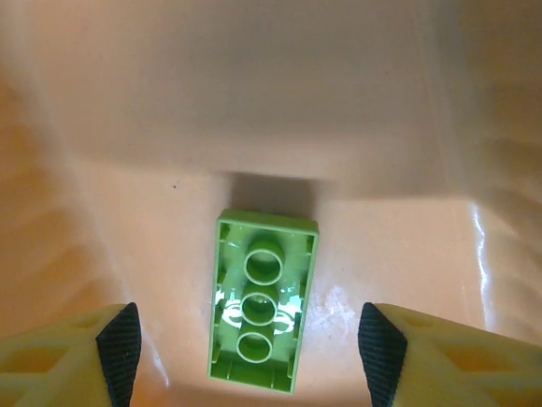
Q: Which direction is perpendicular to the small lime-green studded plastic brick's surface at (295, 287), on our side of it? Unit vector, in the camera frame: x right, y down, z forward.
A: (-0.10, 0.33, -0.94)
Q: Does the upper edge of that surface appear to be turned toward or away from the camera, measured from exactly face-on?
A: toward
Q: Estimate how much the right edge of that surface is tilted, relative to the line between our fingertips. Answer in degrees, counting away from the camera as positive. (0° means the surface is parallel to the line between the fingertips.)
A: -9
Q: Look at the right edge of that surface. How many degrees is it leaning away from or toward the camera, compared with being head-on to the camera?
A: toward by 3 deg
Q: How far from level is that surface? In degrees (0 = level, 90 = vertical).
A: 2 deg
